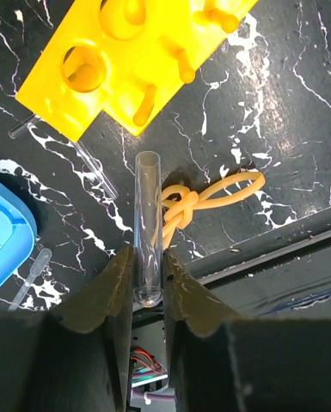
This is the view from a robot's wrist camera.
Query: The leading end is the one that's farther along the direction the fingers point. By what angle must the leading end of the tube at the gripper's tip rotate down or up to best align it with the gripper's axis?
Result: Turn it 7° down.
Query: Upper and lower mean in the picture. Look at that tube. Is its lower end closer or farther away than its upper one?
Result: Closer.
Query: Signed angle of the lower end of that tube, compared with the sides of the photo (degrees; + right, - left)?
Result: 0
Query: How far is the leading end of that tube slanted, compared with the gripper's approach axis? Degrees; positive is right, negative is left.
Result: -1
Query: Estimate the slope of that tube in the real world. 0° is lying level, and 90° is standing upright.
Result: 65°.
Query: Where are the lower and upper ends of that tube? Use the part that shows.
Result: (149,306) and (148,151)
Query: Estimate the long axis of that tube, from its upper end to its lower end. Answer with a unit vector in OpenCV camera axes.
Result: [0.03, 0.83, -0.56]
